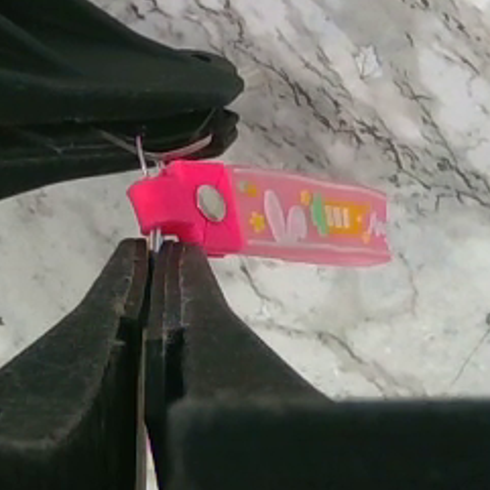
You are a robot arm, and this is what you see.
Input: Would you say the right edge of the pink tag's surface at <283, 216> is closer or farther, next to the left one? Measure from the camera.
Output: farther
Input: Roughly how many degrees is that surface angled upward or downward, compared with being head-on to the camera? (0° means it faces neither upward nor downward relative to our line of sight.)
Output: 1 degree down
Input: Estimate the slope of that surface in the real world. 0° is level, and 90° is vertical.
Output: 66 degrees
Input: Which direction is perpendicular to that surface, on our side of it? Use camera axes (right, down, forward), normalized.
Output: [0.79, 0.03, -0.62]
